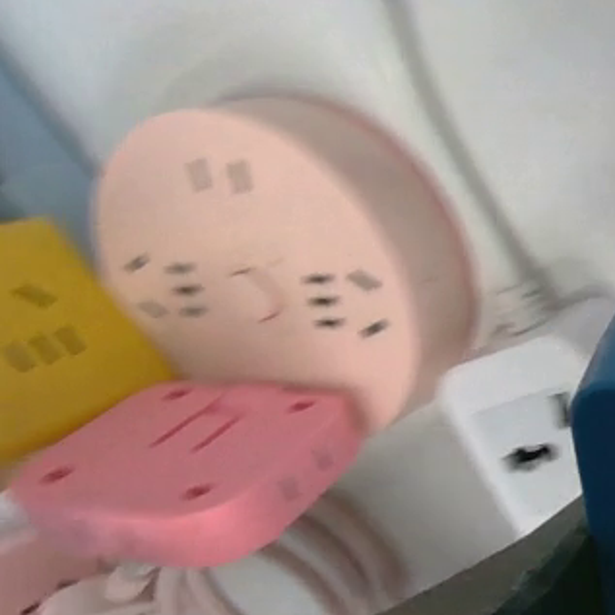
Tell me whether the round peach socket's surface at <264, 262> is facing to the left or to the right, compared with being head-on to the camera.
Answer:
to the left
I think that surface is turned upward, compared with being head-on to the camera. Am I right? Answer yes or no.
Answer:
no
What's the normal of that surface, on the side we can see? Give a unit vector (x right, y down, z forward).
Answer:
(-0.64, 0.31, -0.70)
